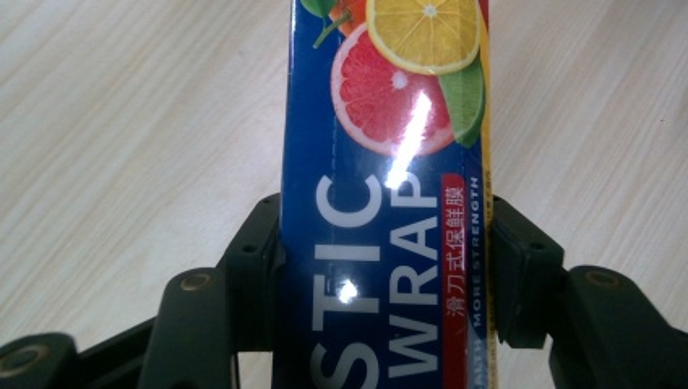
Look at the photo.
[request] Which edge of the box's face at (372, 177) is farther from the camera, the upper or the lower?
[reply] the upper edge
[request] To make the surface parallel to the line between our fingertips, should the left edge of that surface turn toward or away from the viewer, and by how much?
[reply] 0 degrees
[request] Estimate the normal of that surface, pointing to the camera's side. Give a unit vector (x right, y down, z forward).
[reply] (0.00, -0.12, -0.99)
